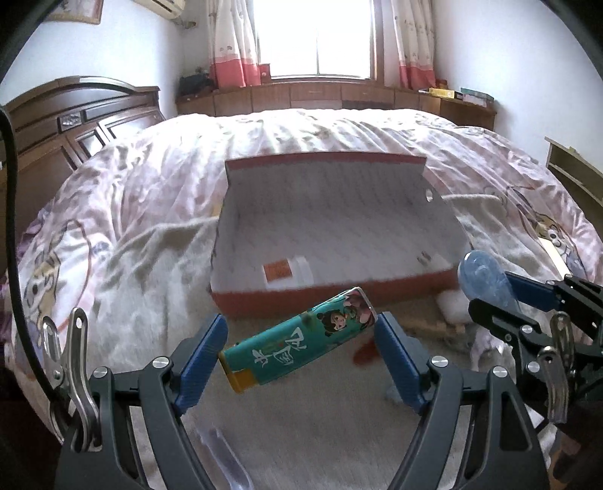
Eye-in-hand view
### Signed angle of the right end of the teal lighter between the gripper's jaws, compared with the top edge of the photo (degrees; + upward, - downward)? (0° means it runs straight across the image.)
28

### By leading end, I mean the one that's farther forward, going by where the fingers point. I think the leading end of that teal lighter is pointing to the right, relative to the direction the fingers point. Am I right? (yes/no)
Yes.

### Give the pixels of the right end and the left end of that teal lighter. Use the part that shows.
(368, 300) and (225, 375)

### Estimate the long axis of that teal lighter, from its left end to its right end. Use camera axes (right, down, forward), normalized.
x=0.88, y=-0.39, z=0.28

